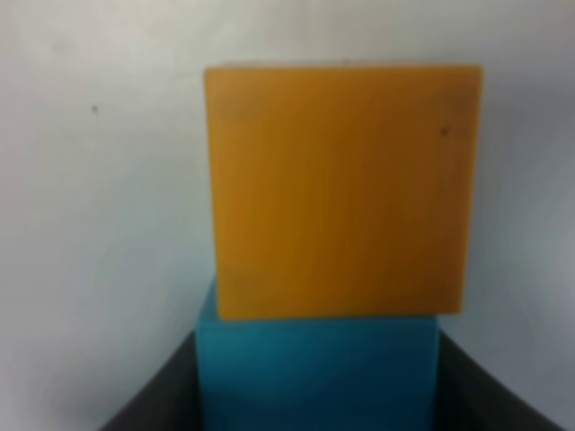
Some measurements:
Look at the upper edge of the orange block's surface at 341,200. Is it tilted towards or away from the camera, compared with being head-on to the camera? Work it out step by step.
Normal (right, down, forward): x=0.03, y=0.32, z=-0.95
Result: towards
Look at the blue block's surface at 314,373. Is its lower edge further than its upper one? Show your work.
Normal (right, down, forward): x=0.01, y=0.28, z=-0.96
Result: yes
